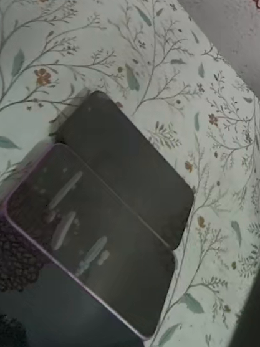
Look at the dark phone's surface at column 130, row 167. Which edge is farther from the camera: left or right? right
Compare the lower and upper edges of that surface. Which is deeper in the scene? upper
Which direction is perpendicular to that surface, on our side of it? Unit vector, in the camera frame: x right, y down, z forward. (0.66, -0.40, -0.64)
